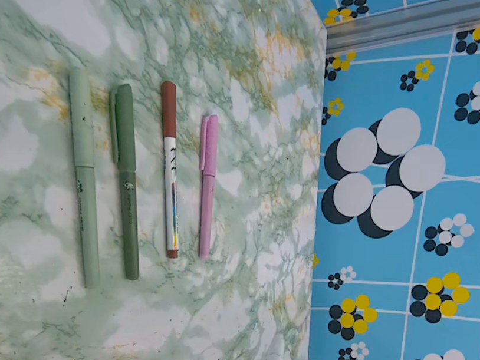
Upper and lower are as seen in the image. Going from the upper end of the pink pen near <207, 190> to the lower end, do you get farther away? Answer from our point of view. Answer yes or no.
no

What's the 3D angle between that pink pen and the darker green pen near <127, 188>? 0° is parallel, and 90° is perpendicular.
7°

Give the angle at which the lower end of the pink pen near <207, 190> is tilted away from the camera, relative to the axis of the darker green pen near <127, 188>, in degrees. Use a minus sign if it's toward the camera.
-6

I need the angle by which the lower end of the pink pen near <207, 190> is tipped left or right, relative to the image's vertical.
left by 2°

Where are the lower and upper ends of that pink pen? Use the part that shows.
<204, 259> and <210, 114>

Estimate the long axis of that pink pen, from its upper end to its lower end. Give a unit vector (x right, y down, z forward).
(-0.05, 0.98, -0.18)

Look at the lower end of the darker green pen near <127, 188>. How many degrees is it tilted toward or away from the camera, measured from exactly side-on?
toward by 3°

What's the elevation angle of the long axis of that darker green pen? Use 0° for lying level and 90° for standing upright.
1°

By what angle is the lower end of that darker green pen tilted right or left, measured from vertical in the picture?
right by 4°

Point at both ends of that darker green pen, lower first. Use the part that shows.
<133, 279> and <120, 83>

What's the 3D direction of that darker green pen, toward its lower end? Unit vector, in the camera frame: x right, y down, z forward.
(0.00, 1.00, -0.07)

